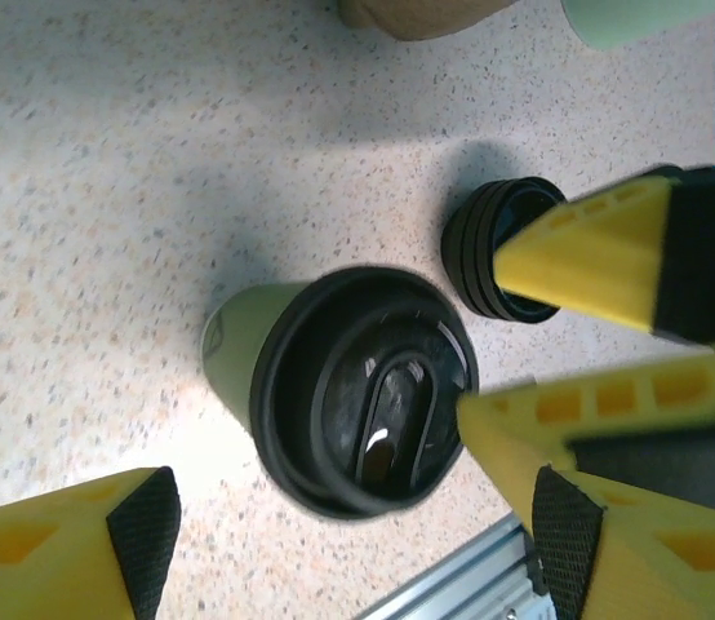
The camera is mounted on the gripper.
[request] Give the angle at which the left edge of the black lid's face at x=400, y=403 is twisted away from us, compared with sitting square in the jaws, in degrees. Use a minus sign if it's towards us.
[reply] -34
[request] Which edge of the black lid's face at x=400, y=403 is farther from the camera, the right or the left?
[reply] the right edge
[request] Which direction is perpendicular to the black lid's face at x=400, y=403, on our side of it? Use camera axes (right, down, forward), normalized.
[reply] (0.56, 0.06, -0.82)
